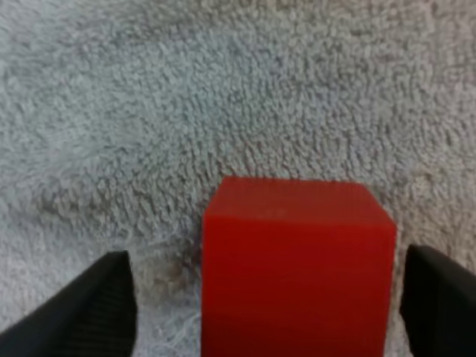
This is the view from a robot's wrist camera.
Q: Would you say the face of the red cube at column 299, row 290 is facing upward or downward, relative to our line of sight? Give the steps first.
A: Normal (right, down, forward): [-0.05, 0.16, -0.99]
Result: down
